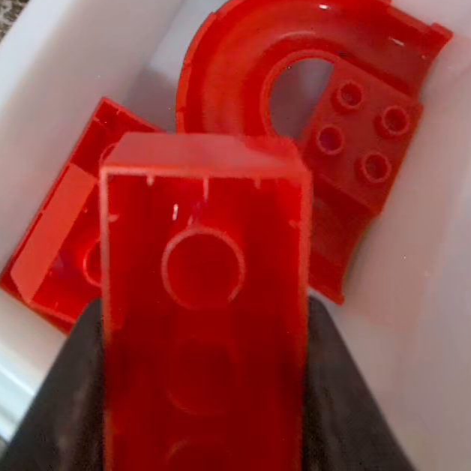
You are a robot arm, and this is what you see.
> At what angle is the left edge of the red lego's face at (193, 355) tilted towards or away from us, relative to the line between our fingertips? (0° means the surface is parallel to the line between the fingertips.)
Away from us by 1 degree
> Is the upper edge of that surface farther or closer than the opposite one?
Closer
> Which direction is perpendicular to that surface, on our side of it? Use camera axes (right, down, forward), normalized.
(0.06, 0.32, -0.95)
